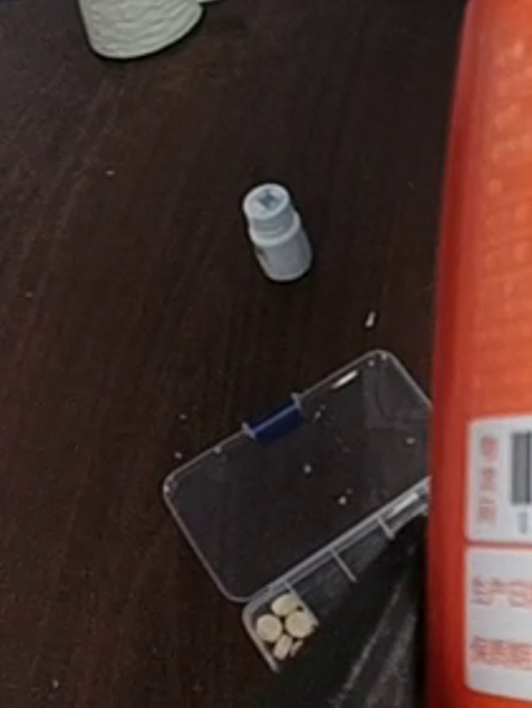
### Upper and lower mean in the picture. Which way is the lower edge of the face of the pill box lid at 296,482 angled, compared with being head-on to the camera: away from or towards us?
towards us

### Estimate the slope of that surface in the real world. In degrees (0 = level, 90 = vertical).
0°

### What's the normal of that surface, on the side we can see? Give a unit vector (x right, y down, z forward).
(-0.29, -0.56, -0.78)

